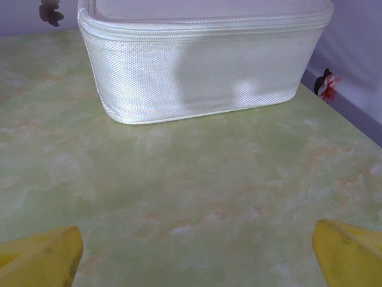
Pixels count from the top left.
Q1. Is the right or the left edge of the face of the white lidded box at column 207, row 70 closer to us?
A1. Left

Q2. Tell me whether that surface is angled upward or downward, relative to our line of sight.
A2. Down

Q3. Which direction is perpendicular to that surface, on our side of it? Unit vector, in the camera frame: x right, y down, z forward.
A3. (0.27, 0.71, -0.65)

